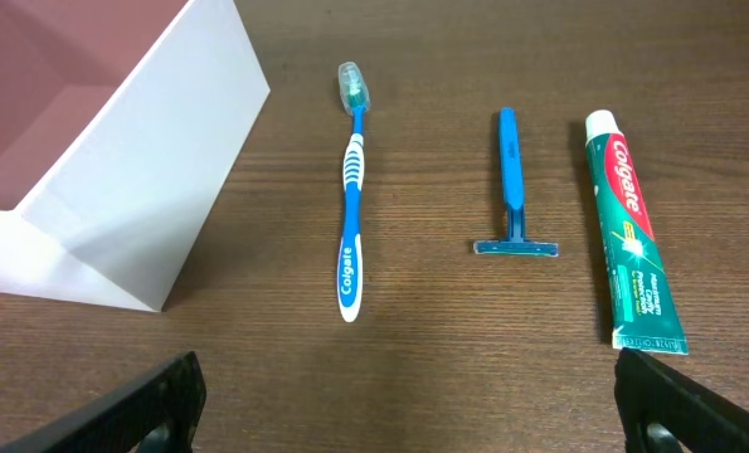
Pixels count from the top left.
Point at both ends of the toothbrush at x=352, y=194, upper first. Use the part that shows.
x=359, y=62 and x=347, y=321
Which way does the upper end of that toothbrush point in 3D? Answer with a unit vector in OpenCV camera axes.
[0.01, -0.83, 0.56]
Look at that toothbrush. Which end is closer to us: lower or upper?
The lower end.
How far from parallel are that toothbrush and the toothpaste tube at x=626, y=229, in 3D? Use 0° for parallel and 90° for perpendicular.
8°.
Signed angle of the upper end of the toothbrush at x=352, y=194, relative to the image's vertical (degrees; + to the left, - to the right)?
-3
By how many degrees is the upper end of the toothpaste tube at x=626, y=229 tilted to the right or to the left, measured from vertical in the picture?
13° to the left.
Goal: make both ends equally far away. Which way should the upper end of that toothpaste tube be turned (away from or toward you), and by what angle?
Turn it 28° toward me.
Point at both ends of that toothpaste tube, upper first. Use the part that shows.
x=599, y=110 and x=654, y=355
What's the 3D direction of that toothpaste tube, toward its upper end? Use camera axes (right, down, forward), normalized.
[0.09, -0.88, 0.47]
